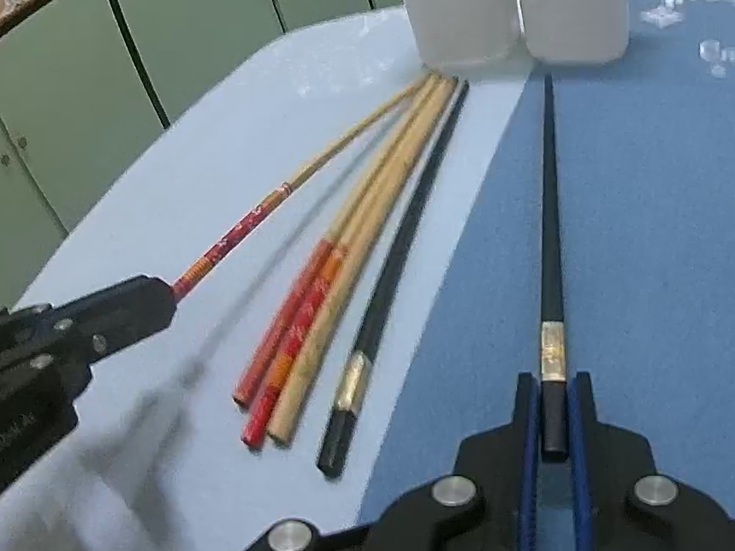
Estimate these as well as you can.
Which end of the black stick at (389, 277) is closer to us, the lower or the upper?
lower
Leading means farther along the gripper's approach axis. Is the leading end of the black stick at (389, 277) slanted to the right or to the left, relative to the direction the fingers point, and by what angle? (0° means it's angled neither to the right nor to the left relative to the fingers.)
right by 3°
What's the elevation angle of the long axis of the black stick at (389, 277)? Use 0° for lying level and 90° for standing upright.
2°
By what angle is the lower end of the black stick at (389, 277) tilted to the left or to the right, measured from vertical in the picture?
left by 20°
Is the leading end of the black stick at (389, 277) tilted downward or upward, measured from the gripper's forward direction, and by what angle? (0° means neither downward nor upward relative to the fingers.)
up by 29°
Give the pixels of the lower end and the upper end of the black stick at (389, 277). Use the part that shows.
(326, 476) and (467, 82)
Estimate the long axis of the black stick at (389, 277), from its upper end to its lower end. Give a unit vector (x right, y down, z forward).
x=-0.29, y=0.71, z=-0.65
